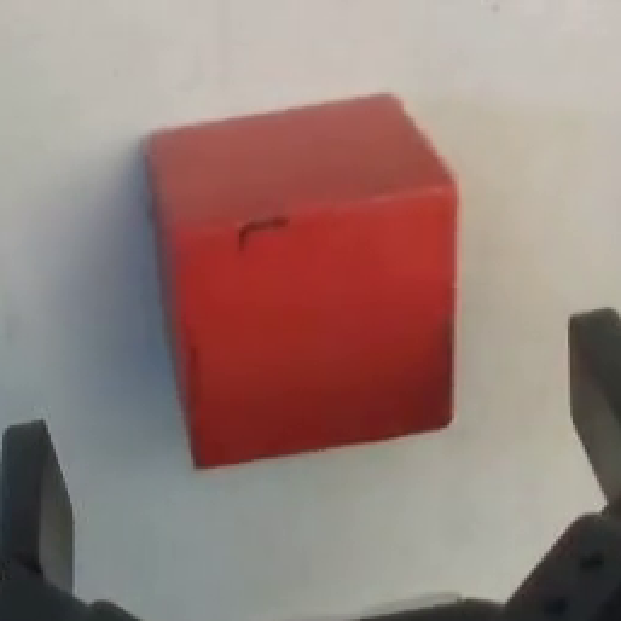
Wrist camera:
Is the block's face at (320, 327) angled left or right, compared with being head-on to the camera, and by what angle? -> 11 deg right.
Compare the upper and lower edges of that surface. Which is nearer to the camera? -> The upper edge.
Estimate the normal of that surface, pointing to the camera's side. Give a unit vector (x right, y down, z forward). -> (0.16, 0.47, -0.87)
